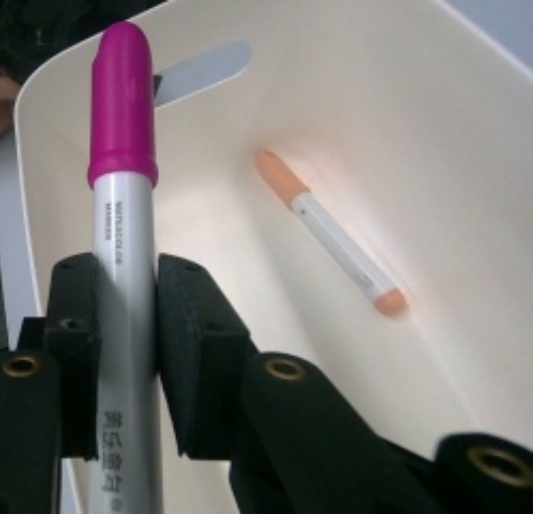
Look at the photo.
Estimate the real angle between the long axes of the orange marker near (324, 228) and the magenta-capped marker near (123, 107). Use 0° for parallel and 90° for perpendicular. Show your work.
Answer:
Ends: upper (256, 153); lower (399, 310)
Axis, lower to upper (right, down, forward): [-0.54, -0.75, 0.38]
Other ends: upper (124, 22); lower (123, 185)
Other axis, lower to upper: [-0.10, -0.93, 0.35]
Result: 28°
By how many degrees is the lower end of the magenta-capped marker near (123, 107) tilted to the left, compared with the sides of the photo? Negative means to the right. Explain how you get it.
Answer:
Ends: lower (123, 185); upper (124, 22)
Result: 0
